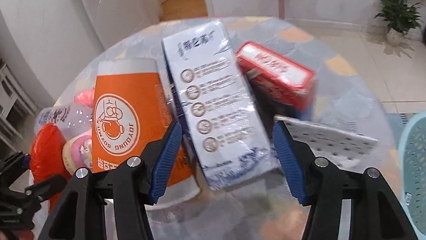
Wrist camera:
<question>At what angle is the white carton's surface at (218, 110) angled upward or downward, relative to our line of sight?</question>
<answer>6° upward.</answer>
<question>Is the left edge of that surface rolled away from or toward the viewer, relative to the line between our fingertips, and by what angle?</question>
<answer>2° away from the viewer.</answer>
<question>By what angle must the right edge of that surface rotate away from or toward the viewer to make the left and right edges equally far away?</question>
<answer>Turn it 5° away from the viewer.</answer>
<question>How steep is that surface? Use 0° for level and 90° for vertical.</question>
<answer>29°.</answer>
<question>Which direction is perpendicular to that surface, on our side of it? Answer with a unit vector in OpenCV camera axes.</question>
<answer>(-0.12, -0.05, -0.99)</answer>
